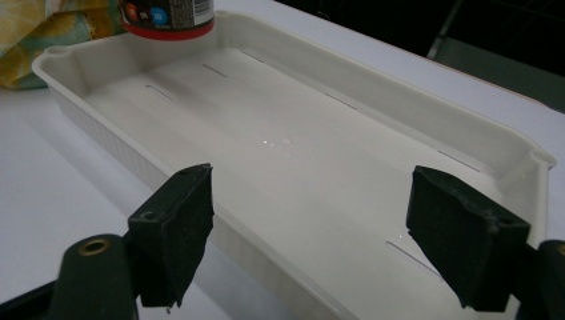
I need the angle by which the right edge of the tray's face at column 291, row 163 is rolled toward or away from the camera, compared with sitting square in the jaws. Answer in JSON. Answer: {"direction": "away", "degrees": 7}
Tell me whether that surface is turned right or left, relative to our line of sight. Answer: right
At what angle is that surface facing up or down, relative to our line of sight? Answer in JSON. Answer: {"direction": "up", "degrees": 45}
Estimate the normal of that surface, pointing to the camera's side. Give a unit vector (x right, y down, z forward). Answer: [0.14, -0.71, -0.69]
